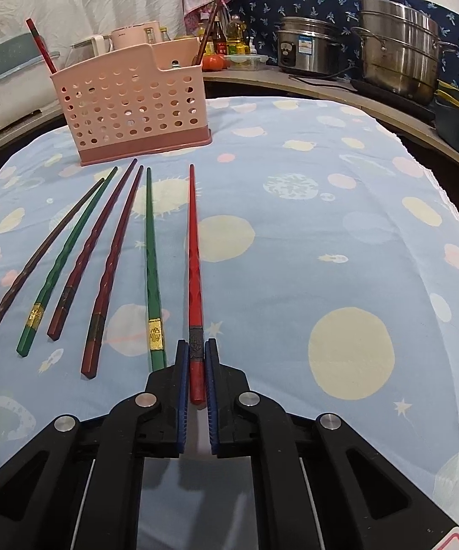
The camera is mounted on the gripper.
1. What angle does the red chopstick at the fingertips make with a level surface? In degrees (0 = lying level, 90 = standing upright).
3 degrees
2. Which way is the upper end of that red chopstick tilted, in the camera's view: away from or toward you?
away from me
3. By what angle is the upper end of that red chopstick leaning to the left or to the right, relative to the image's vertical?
to the left by 2 degrees
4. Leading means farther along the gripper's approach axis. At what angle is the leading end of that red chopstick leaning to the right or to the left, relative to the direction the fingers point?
to the left by 2 degrees
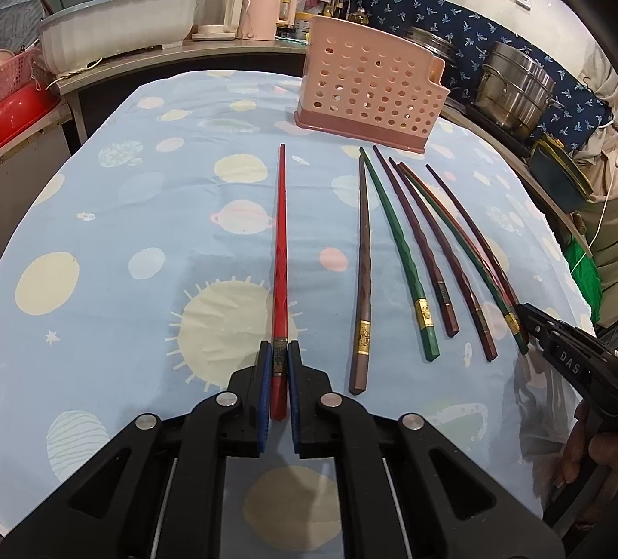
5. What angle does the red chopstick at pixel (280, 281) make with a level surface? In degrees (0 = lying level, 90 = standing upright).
1 degree
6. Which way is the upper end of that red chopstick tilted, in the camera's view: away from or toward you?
away from me
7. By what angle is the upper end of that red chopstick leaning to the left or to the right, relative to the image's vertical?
to the right by 1 degree
